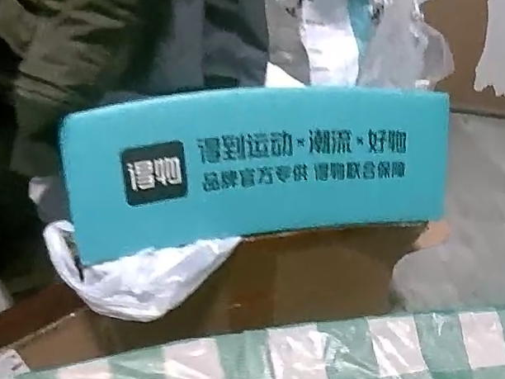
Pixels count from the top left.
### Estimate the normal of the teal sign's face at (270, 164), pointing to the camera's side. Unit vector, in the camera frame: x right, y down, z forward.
x=0.23, y=0.19, z=-0.95

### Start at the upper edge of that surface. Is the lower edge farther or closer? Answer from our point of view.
farther

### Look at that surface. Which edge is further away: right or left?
right

